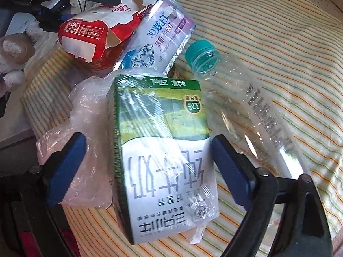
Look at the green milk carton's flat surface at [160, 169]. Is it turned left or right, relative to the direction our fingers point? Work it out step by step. Normal (right, down, forward): x=0.40, y=-0.12, z=-0.91
Fingers: x=-0.13, y=-0.48, z=0.87
Result: right
